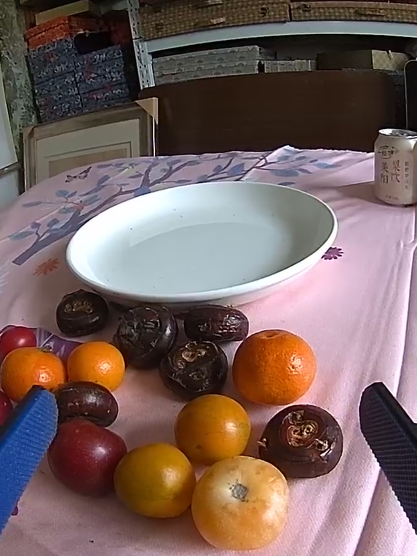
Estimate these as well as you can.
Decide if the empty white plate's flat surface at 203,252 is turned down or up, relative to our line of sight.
up
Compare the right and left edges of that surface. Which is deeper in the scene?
left
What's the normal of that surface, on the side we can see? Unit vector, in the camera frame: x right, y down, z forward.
x=-0.12, y=-0.85, z=-0.52
